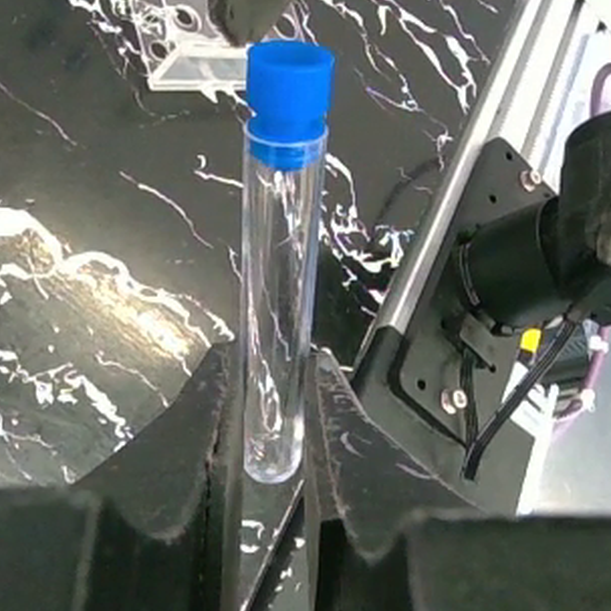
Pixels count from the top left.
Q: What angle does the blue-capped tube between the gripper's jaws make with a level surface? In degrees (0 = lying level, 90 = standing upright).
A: 49 deg
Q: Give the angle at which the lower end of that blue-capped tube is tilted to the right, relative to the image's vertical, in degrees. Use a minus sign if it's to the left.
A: -2
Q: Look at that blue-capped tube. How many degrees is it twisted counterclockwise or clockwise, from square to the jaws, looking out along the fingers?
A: 1 deg CW
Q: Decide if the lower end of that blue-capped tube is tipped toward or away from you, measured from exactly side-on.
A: away
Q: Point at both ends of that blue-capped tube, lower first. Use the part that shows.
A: x=273, y=483 and x=287, y=41
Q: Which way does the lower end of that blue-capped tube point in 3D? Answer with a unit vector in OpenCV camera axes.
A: [-0.04, 0.70, 0.71]
